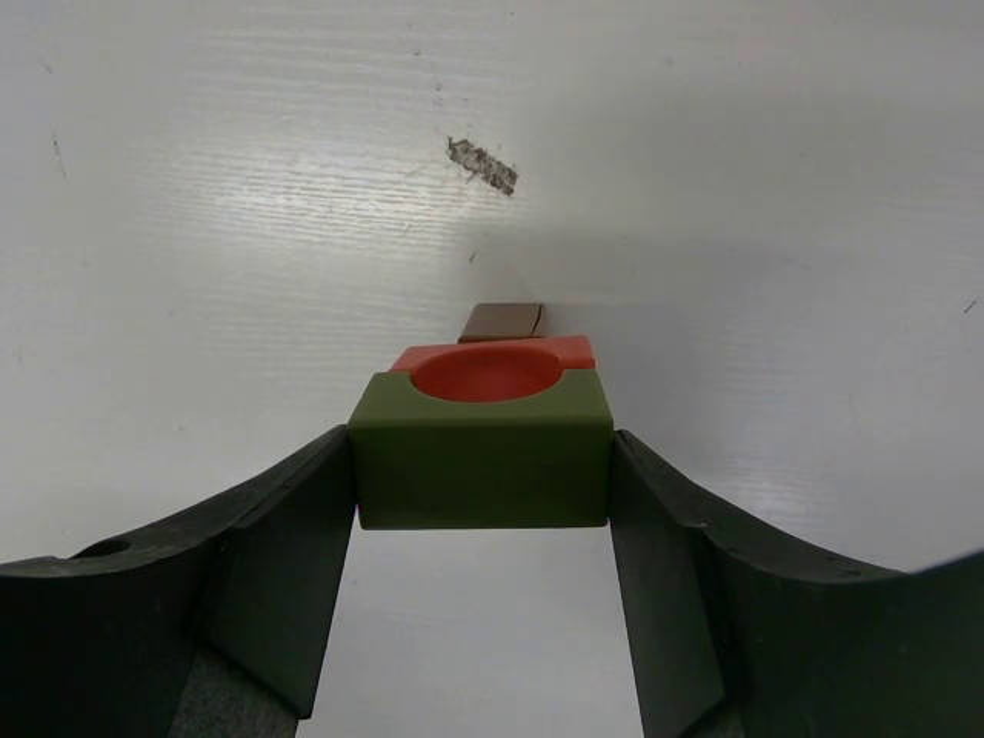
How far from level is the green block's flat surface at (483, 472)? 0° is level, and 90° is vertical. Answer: 3 degrees
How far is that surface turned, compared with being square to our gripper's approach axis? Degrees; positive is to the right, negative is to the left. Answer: -2
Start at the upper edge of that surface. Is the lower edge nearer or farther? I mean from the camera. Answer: farther
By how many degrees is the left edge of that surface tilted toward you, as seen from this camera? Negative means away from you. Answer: -4
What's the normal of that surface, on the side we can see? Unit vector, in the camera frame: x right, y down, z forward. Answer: (-0.06, 0.34, -0.94)
